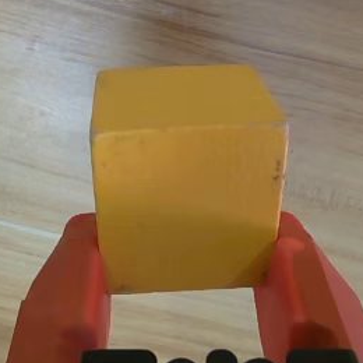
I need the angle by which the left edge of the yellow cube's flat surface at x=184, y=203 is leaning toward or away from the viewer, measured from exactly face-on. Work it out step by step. Normal (right, down, forward): [0.08, 0.49, -0.87]
Result: Toward by 6 degrees.
